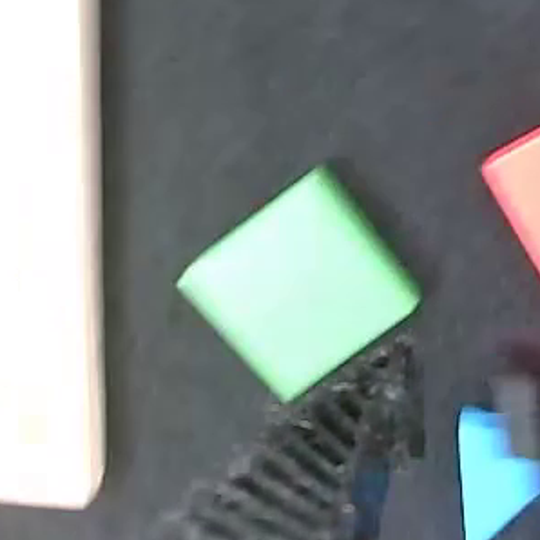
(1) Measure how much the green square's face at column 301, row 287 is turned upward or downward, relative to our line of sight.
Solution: down by 20°
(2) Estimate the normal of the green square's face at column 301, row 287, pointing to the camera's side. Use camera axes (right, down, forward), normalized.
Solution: (-0.16, 0.32, -0.93)
